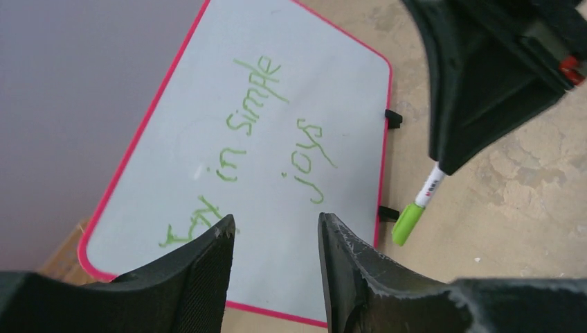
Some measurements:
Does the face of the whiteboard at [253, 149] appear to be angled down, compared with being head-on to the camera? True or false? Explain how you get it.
Normal (right, down, forward): x=0.44, y=-0.30, z=-0.85
Result: False.
